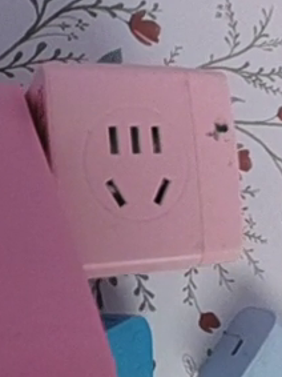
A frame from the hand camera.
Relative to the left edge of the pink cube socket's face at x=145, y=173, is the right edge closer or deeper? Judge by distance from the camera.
deeper
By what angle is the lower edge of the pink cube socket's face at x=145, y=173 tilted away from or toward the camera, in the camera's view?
7 deg toward the camera
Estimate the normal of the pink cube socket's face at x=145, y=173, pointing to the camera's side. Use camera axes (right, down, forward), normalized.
(0.40, -0.09, -0.91)
